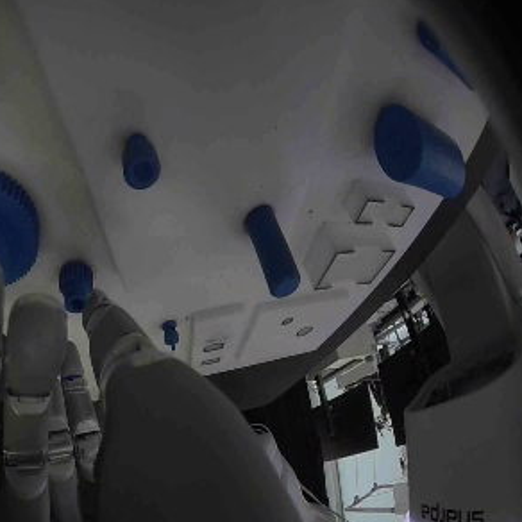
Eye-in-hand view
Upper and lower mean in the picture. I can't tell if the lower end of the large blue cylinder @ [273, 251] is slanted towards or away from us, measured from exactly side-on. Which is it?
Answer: Towards
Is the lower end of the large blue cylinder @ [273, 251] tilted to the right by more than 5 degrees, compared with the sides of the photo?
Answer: Yes
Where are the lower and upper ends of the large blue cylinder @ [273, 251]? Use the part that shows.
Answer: [289, 294] and [254, 208]
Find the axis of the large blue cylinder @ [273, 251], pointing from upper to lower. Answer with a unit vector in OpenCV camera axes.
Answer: (0.37, 0.80, -0.47)
